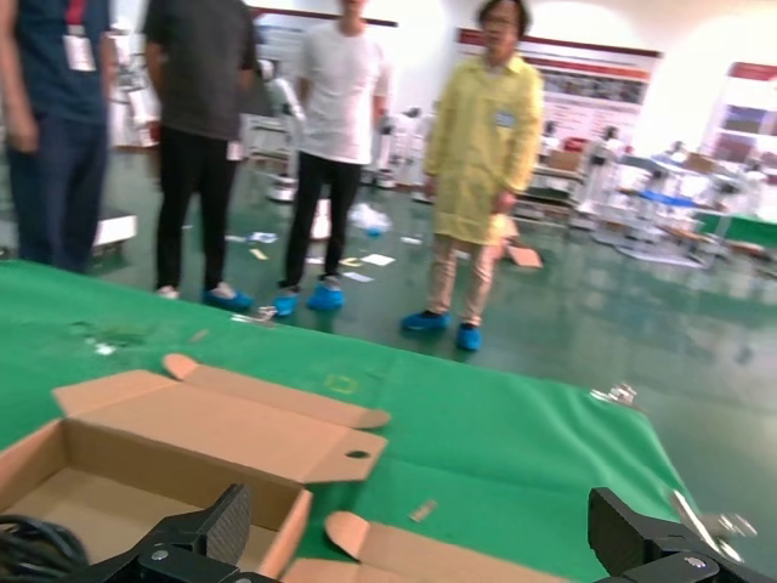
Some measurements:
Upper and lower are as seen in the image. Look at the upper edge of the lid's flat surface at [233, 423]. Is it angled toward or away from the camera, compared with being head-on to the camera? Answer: away
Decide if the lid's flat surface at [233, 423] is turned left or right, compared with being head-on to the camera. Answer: right
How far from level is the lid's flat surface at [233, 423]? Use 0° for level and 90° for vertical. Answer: 17 degrees
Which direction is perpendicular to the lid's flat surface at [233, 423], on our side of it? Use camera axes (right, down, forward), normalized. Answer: [0.20, -0.98, -0.04]
